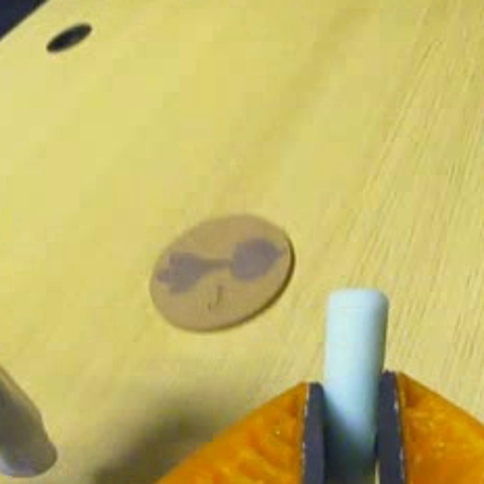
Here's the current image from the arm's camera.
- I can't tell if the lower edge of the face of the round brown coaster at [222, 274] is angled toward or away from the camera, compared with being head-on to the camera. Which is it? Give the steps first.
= Normal (right, down, forward): [-0.33, -0.63, -0.70]
Result: toward the camera
